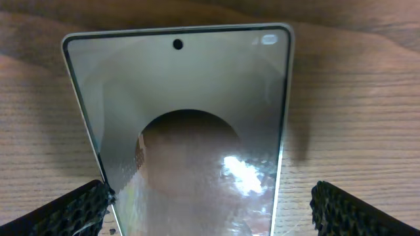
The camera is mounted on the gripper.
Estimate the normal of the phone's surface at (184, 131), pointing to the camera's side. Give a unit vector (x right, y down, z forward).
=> x=0.03, y=0.40, z=-0.92
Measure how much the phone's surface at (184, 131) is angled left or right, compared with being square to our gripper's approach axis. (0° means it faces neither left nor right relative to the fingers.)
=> 3 degrees right
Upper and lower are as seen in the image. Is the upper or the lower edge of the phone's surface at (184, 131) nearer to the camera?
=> upper
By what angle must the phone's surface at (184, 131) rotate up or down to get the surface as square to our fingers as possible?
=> turn it 3 degrees down
